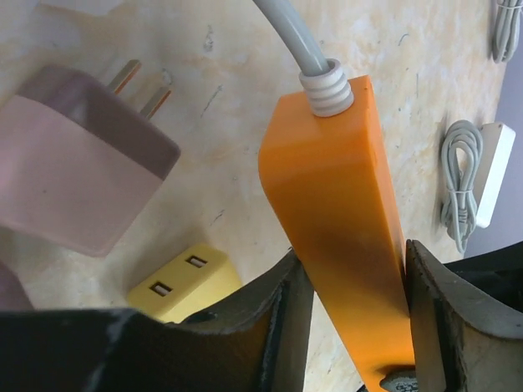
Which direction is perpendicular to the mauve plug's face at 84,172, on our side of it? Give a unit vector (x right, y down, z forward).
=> [0.66, 0.27, -0.70]
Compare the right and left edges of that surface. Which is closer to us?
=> Left
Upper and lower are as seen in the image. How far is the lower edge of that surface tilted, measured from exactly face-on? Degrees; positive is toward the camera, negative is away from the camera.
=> -14
